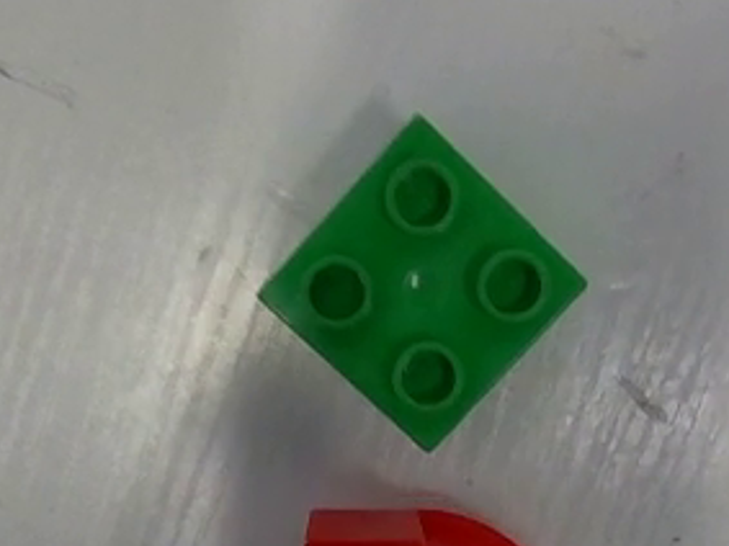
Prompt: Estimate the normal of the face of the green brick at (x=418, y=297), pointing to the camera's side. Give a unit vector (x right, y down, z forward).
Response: x=0.03, y=-0.01, z=-1.00

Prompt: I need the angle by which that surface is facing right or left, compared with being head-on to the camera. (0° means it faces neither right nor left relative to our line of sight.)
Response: 5° right

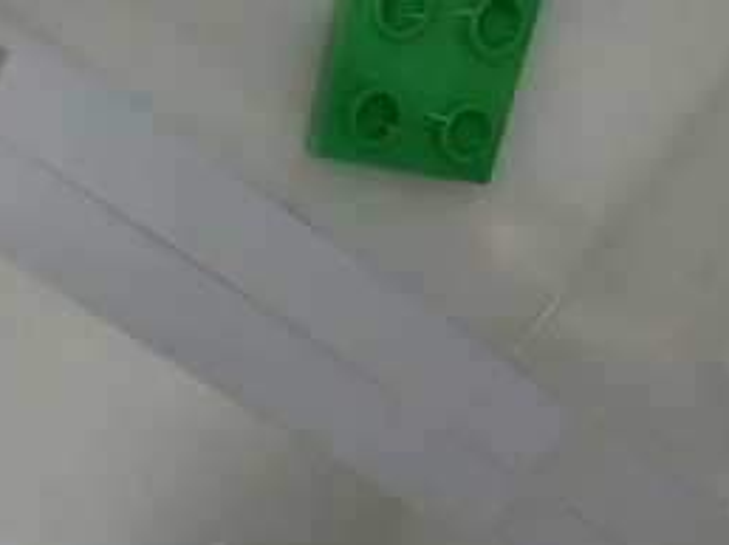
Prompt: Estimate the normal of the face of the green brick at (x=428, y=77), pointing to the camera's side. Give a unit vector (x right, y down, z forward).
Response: x=0.19, y=0.20, z=-0.96

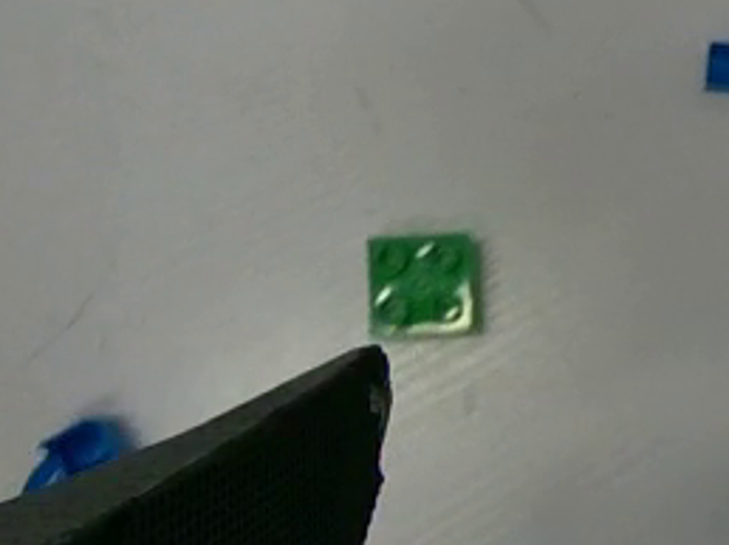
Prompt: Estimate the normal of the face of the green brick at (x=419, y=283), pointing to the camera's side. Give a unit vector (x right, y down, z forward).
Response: x=-0.12, y=-0.12, z=-0.99

